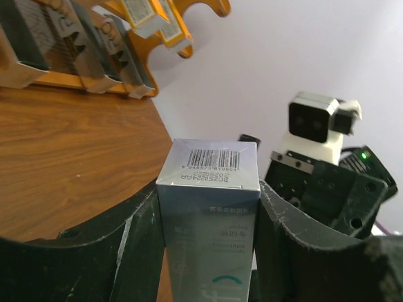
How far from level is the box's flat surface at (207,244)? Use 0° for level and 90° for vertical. 82°.
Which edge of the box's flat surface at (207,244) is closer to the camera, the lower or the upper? The upper edge.
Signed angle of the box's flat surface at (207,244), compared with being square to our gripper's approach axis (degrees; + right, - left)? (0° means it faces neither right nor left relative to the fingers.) -6
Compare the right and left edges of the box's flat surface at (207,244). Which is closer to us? The right edge.
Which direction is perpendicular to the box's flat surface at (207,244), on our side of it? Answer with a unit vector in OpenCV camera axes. x=-0.17, y=0.56, z=-0.81
